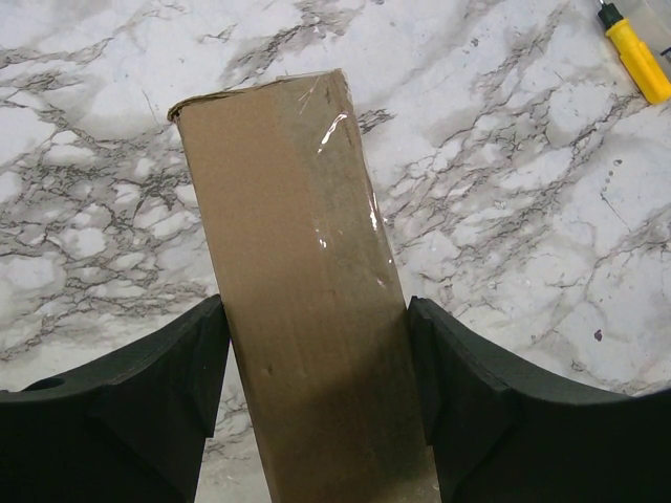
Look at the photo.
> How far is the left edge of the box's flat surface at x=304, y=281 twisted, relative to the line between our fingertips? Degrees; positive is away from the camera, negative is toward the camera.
-4
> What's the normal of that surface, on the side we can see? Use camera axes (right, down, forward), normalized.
[0.07, -0.10, -0.99]
